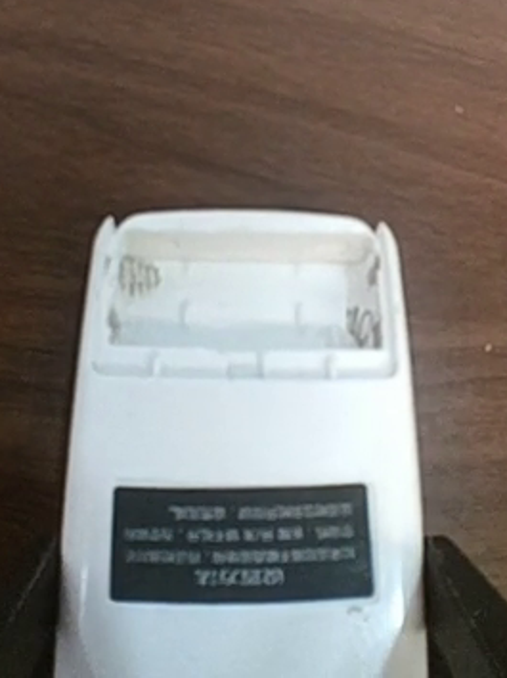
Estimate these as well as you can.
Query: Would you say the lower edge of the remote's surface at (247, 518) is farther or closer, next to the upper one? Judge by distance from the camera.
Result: closer
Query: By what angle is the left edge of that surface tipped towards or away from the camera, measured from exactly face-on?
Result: 1 deg towards
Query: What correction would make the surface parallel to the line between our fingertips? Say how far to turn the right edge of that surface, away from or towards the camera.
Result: 0 deg
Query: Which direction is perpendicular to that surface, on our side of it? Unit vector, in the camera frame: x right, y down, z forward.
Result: [0.03, -0.45, -0.89]
